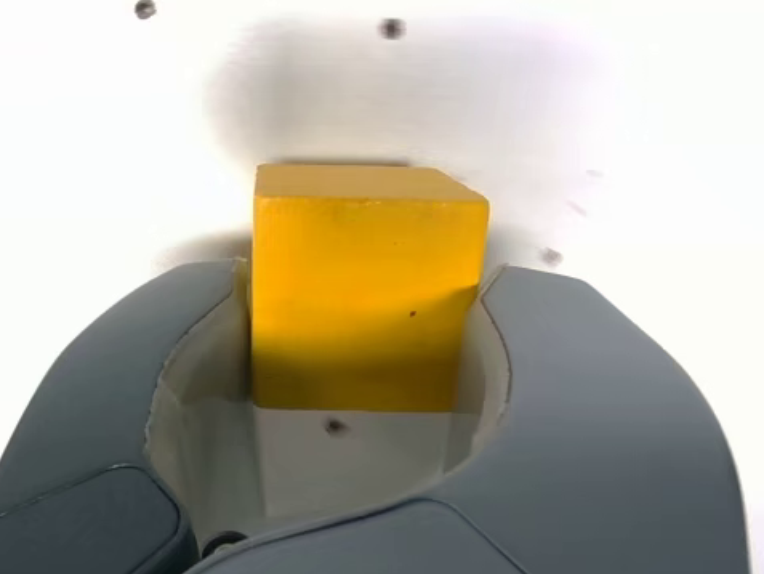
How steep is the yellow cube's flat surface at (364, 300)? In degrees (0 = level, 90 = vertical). 7°
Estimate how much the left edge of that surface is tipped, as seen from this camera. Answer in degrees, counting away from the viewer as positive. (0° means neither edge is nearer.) -6
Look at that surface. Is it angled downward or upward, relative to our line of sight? downward
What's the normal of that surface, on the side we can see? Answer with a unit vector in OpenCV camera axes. [0.12, 0.27, -0.96]
